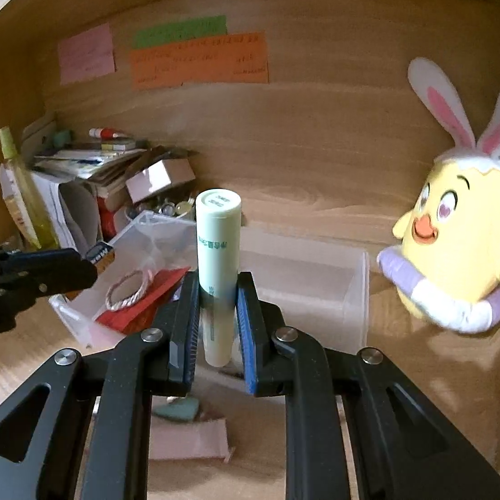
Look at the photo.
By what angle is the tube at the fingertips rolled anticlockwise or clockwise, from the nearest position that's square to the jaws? 0°
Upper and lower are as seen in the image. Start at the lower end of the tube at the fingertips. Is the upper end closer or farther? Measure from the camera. closer
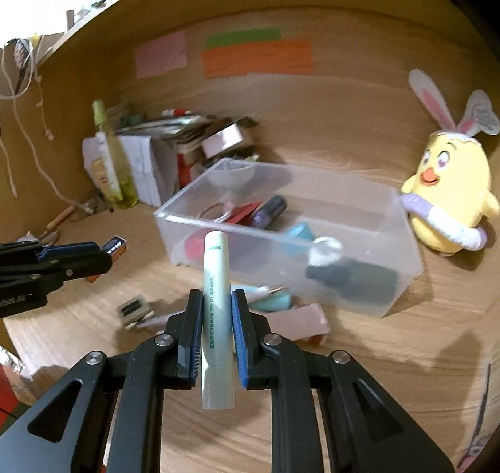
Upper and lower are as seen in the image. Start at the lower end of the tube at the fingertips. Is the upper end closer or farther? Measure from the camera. farther
